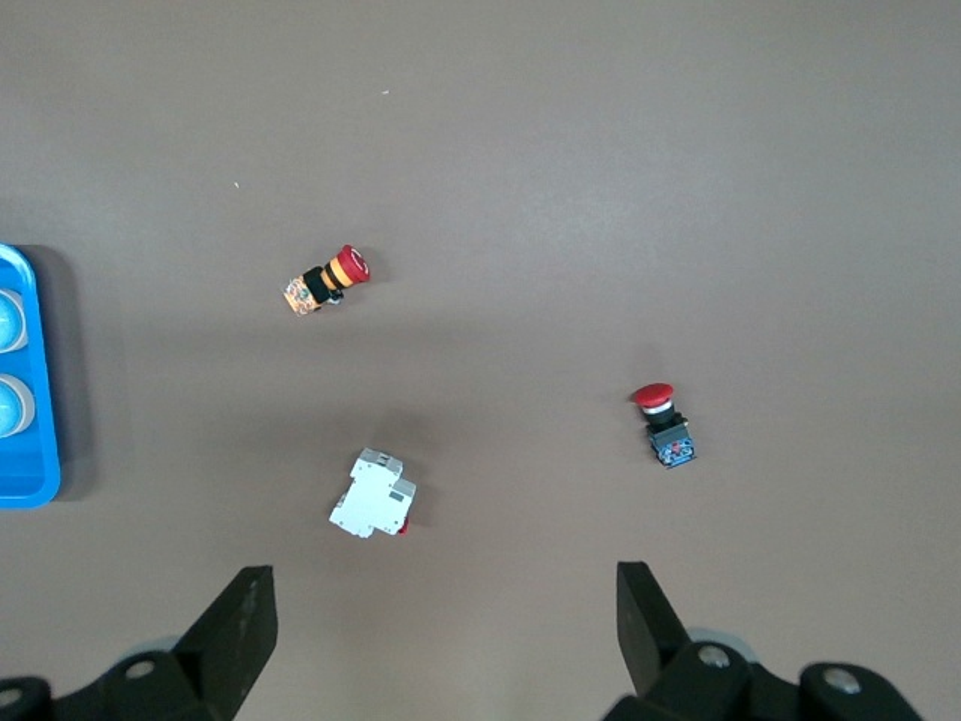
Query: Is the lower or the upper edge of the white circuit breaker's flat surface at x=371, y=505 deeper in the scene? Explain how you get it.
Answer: Normal (right, down, forward): x=-0.02, y=0.12, z=-0.99
Result: Lower
